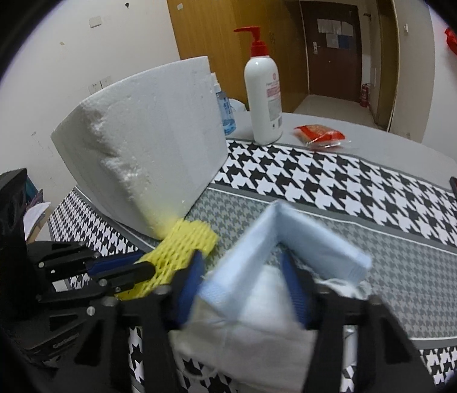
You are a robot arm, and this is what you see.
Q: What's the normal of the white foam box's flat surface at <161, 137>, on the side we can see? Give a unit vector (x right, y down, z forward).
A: [0.89, 0.15, -0.43]
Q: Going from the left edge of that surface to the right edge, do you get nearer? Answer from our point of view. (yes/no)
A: no
